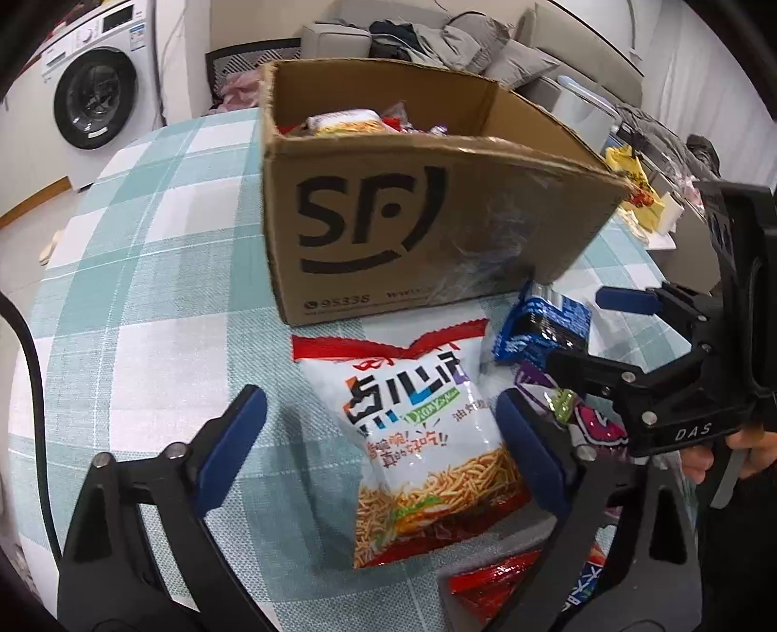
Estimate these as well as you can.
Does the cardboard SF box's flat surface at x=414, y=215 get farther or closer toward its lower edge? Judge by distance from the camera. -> Farther
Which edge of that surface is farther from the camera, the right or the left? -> The right edge
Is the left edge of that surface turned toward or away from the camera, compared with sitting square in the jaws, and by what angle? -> Toward the camera by 17°
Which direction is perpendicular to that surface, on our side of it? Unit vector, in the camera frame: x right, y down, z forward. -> [0.30, 0.84, -0.45]
